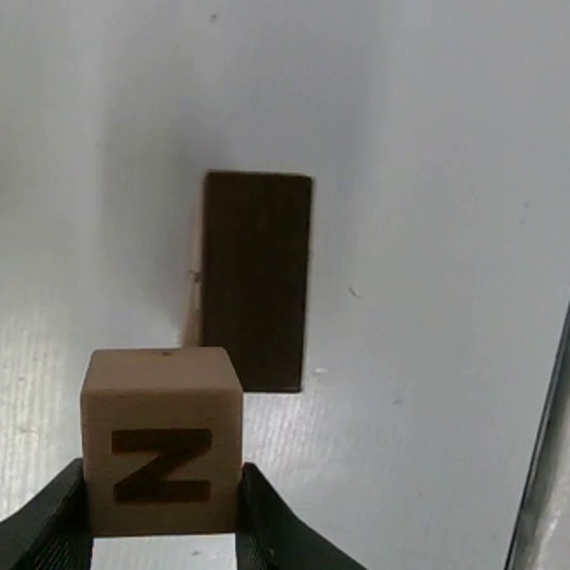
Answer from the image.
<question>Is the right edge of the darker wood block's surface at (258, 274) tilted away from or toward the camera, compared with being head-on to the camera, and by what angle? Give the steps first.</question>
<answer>Normal (right, down, forward): [0.17, 0.02, -0.99]
Result: 8° away</answer>
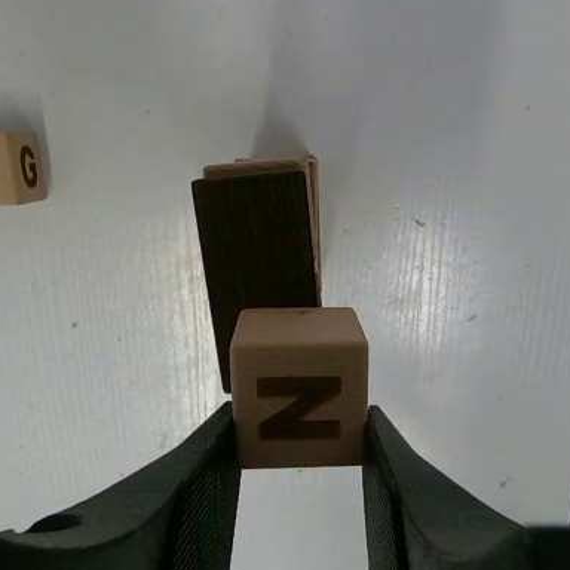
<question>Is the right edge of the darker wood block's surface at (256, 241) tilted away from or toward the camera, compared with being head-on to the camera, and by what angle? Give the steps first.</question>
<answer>Normal (right, down, forward): [-0.04, 0.21, -0.98]
Result: 5° toward</answer>
